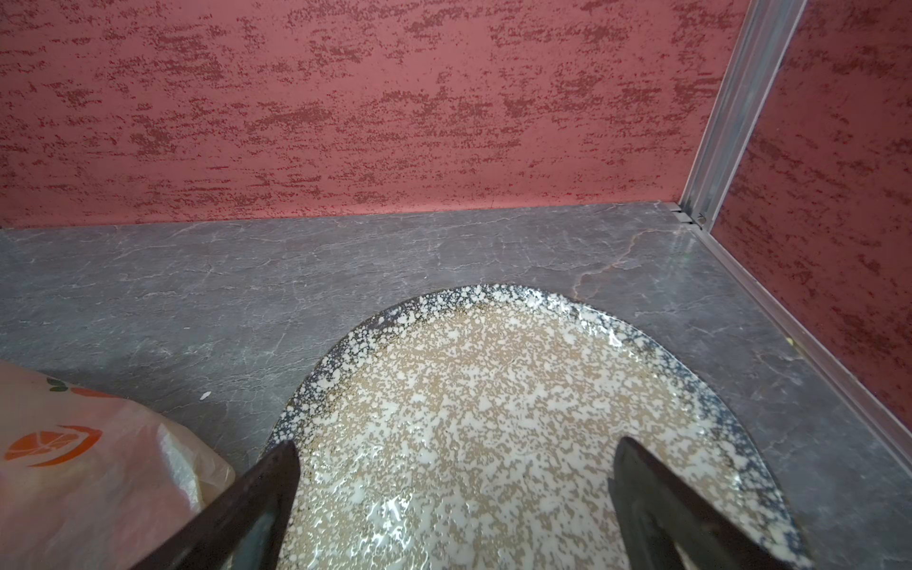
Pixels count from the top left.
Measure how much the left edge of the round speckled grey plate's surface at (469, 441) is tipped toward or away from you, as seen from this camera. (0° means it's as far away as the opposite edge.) away from me by 3°
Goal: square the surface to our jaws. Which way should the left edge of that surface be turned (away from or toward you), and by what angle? turn it toward me by 5°
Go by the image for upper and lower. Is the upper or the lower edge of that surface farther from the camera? the upper edge
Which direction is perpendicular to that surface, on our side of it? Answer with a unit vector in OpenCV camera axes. x=-0.08, y=-0.77, z=-0.63
